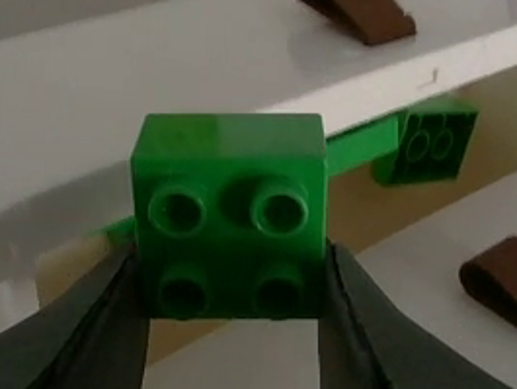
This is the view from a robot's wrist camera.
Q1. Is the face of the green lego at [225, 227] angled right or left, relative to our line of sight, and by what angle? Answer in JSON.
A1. {"direction": "left", "degrees": 4}

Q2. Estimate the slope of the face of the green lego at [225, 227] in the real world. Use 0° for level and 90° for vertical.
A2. 41 degrees

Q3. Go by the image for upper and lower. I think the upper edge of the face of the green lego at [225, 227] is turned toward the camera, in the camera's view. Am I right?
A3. Yes

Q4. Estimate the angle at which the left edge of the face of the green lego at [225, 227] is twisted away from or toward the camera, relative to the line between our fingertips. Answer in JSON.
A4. {"direction": "none", "degrees": 0}

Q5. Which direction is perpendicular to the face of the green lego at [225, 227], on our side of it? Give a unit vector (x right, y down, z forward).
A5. [-0.02, 0.40, -0.92]

